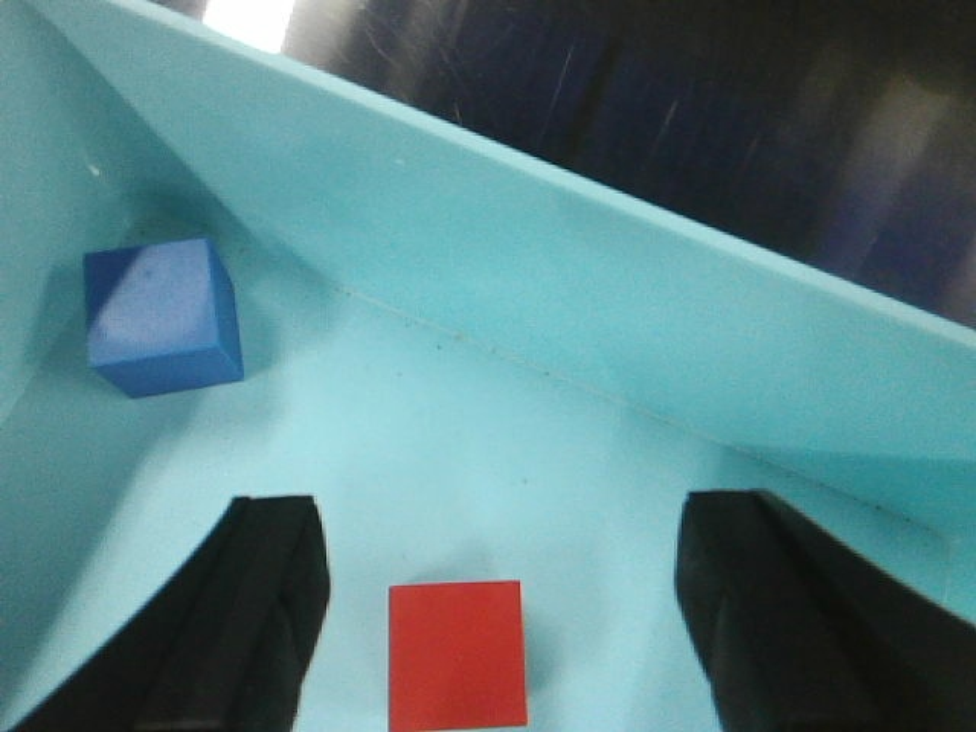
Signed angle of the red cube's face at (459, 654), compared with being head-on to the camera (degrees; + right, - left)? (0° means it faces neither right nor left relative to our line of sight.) 3
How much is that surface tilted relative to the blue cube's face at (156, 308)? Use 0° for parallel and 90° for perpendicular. 2°.
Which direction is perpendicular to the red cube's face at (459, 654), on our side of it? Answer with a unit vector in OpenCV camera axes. x=0.08, y=-0.37, z=-0.93
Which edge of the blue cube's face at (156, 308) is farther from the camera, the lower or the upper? The upper edge.
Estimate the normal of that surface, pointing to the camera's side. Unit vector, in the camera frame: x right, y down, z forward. x=0.09, y=-0.33, z=-0.94
